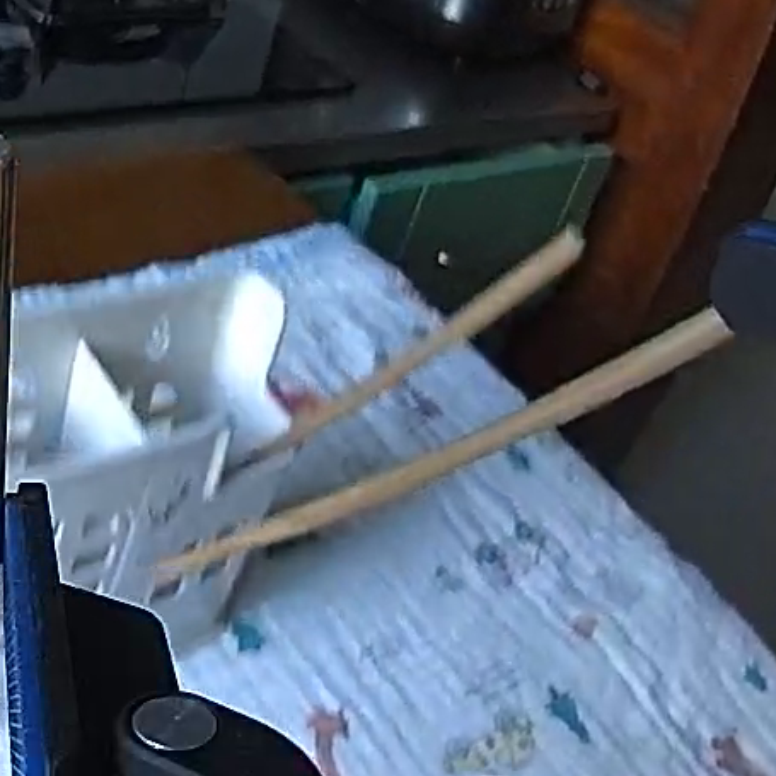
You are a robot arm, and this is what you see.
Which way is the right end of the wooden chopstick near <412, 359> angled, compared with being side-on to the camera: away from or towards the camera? Towards the camera
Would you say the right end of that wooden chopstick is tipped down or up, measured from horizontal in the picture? Up
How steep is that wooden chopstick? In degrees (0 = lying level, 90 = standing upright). 62°
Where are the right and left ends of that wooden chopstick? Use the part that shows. <584, 241> and <233, 471>
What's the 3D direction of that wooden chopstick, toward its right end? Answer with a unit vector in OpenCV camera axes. (0.67, -0.41, -0.62)
